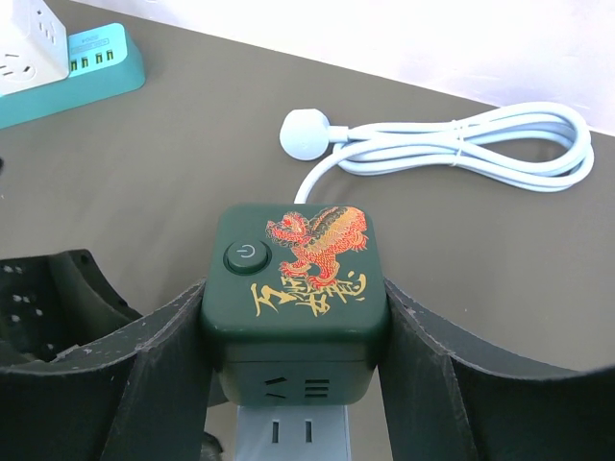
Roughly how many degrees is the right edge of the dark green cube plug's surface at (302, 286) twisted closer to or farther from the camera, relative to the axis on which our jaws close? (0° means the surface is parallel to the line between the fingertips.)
1 deg farther from the camera
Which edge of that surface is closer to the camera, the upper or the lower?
the lower edge
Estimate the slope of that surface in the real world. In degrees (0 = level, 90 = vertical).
13 deg
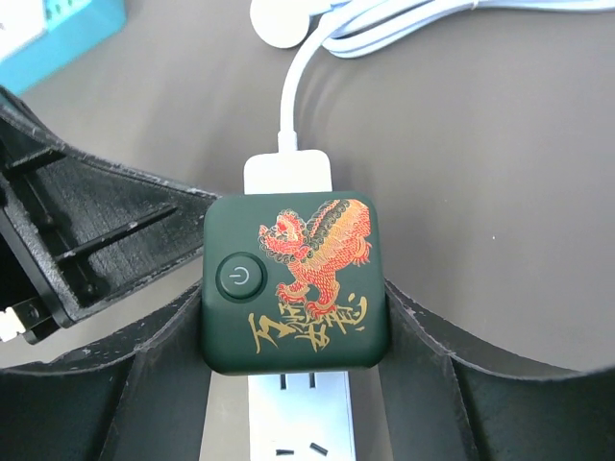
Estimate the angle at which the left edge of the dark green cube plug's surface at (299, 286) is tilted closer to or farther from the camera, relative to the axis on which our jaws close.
1 deg farther from the camera
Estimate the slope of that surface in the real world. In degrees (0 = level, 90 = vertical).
20 deg
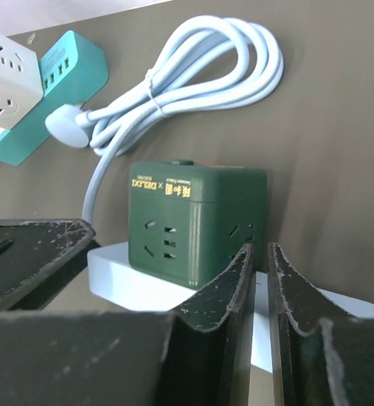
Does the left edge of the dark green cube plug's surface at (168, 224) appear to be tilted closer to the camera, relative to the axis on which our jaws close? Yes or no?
no
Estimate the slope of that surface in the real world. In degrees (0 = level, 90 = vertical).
15 deg
